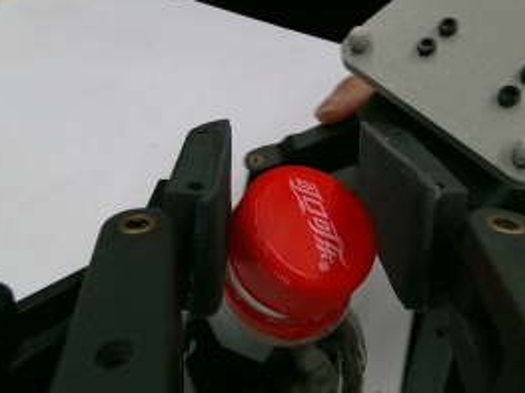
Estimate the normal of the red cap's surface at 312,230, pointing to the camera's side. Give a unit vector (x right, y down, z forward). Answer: [0.21, -0.51, -0.84]
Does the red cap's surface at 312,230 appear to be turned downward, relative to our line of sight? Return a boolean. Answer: false
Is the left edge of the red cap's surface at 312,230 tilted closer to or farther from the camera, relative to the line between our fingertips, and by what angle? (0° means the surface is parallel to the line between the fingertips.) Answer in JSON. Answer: {"direction": "closer", "degrees": 13}
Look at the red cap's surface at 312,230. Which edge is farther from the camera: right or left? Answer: the right edge
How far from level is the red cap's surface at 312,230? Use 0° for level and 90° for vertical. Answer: 8°
